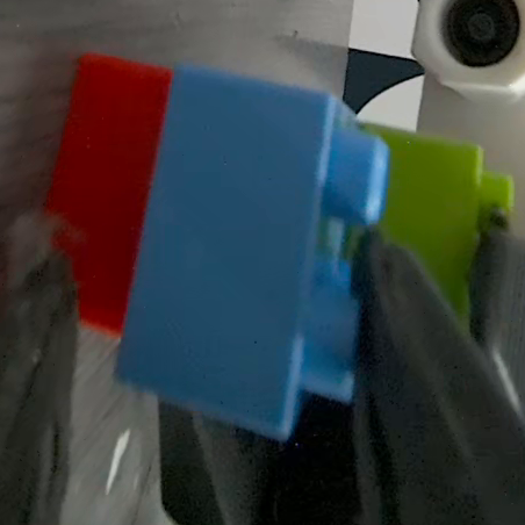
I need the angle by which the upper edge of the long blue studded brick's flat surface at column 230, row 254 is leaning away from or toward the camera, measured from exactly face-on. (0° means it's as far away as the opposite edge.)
Toward the camera by 1 degree.
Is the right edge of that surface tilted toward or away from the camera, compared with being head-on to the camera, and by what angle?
Toward the camera by 7 degrees.
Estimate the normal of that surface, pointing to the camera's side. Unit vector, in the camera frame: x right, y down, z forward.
x=-0.09, y=0.03, z=-1.00
